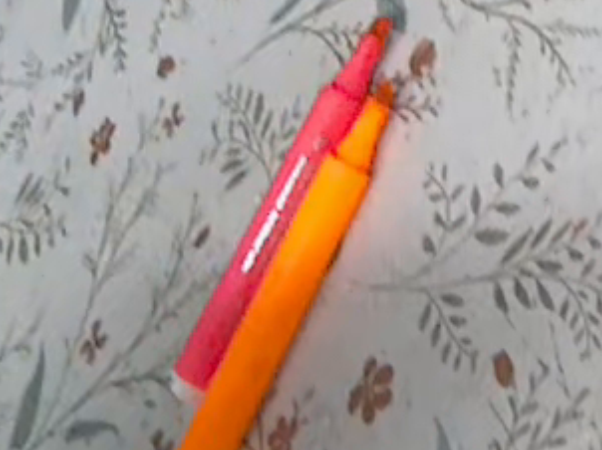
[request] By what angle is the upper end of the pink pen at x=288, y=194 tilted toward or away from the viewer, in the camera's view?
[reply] Toward by 7 degrees.
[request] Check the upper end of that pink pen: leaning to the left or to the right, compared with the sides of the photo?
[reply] Right.
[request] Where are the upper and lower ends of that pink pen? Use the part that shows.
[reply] x=386, y=19 and x=181, y=384
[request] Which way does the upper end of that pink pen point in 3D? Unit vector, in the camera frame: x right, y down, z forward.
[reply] x=0.50, y=-0.85, z=-0.13
